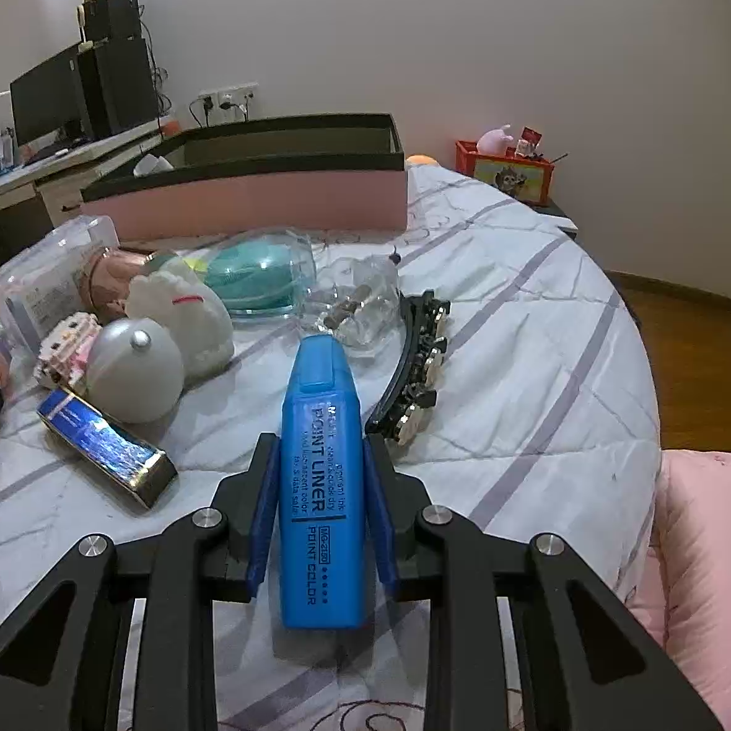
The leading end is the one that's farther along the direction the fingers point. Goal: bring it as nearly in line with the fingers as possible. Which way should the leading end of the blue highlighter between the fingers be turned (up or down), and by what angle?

turn it down by 32 deg

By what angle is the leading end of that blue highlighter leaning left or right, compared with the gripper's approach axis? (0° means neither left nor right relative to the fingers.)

0 deg

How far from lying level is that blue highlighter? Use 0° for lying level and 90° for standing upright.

5 deg

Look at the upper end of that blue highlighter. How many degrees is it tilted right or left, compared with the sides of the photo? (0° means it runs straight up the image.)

0 deg

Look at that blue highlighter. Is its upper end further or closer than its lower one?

further

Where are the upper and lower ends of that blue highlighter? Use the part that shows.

(320, 335) and (322, 628)

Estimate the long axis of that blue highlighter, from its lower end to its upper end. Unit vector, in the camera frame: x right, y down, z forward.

[-0.08, -0.76, 0.65]

